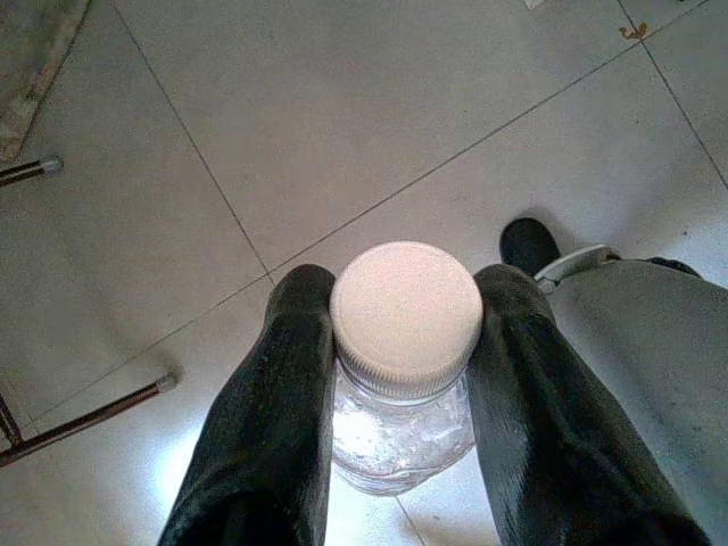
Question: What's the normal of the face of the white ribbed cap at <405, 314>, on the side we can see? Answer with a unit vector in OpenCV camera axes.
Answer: x=0.01, y=-0.49, z=-0.87

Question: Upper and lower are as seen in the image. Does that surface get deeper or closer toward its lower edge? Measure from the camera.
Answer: Closer

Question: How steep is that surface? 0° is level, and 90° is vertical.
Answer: 42°

